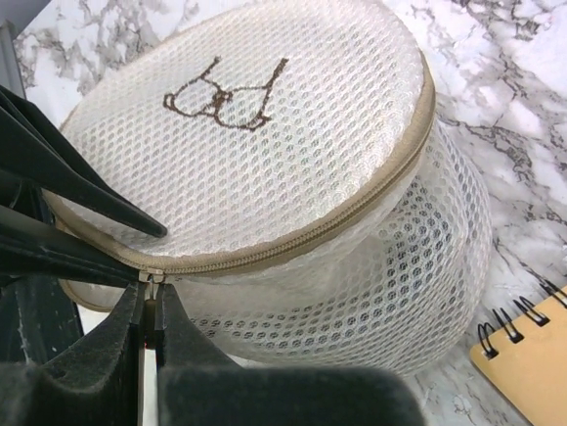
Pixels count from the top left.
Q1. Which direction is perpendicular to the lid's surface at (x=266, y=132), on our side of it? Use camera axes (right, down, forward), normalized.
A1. (-0.16, -0.50, -0.85)

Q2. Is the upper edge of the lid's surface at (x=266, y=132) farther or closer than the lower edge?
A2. farther

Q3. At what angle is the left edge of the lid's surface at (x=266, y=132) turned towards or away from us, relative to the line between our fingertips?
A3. away by 22°

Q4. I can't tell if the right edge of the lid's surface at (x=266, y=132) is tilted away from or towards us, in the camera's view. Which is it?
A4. towards

